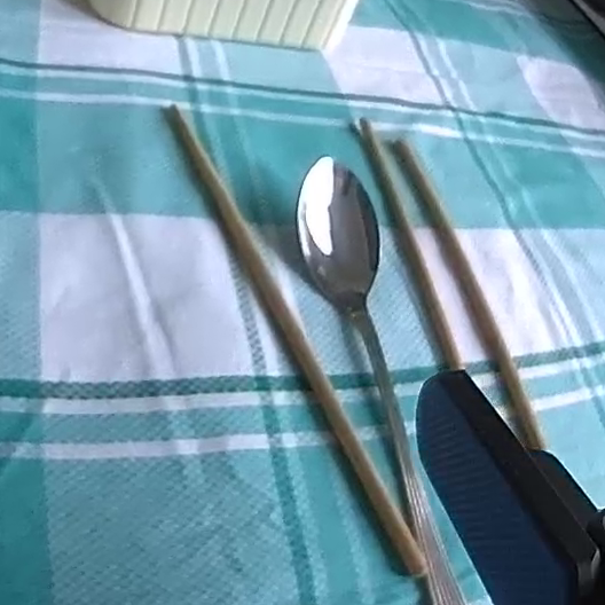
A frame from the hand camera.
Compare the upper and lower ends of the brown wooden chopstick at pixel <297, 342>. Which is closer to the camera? Lower
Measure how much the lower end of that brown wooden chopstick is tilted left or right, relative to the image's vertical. Right by 28°
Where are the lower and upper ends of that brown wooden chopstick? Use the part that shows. <418, 577> and <169, 107>
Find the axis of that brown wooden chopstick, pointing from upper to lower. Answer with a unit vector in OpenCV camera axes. (0.45, 0.81, -0.38)
